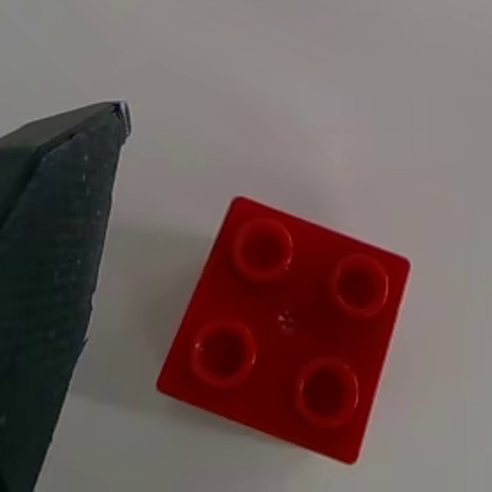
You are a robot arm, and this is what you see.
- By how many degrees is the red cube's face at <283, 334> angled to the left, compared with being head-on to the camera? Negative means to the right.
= -4
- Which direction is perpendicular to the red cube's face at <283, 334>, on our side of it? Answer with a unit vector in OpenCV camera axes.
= [0.03, -0.16, -0.99]
